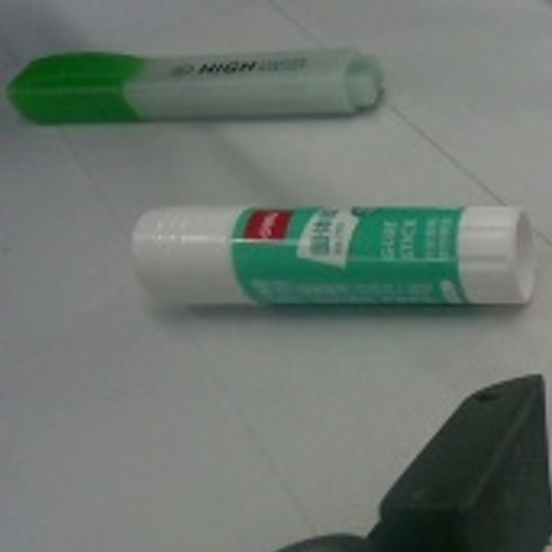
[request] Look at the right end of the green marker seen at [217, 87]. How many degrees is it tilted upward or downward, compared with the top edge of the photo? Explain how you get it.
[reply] Ends: right [384, 85]; left [4, 86]
Result: 0°
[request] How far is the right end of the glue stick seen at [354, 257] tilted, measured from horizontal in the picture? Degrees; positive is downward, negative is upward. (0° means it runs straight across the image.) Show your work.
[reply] Ends: right [533, 260]; left [134, 253]
Result: 1
